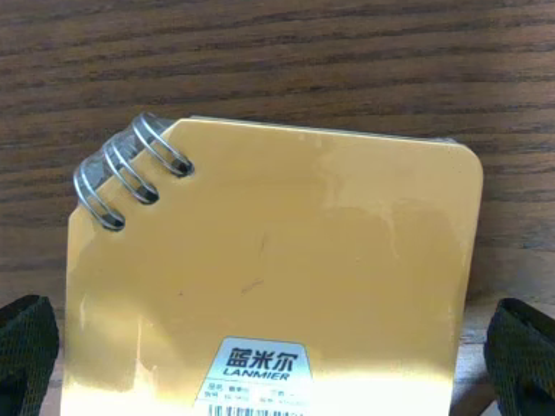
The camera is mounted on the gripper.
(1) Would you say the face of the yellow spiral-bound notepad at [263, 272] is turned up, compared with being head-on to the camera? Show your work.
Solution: Normal (right, down, forward): [0.02, 0.21, -0.98]
Result: No.
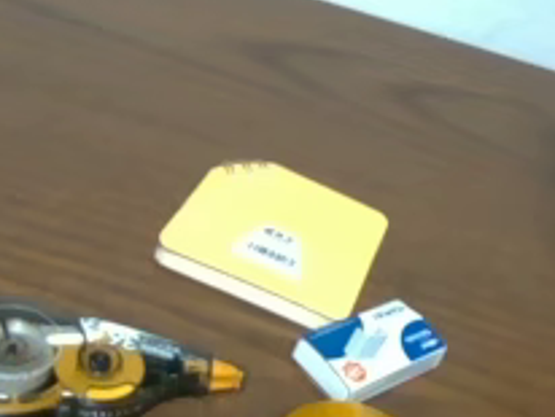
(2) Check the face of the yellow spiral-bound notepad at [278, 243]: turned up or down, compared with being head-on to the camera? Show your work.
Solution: Normal (right, down, forward): [0.24, -0.77, -0.59]
Result: Up.
